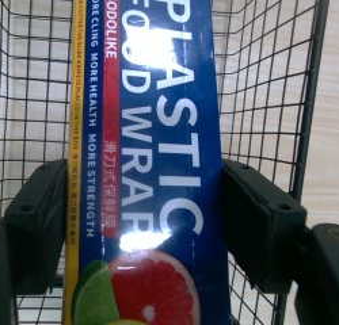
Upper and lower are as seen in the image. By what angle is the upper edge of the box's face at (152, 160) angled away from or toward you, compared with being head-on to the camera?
away from me by 11 degrees
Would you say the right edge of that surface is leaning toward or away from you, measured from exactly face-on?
away from me
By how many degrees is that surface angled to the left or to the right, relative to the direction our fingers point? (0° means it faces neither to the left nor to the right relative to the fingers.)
to the right by 8 degrees
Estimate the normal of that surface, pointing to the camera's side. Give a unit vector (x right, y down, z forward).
(0.30, -0.17, -0.94)
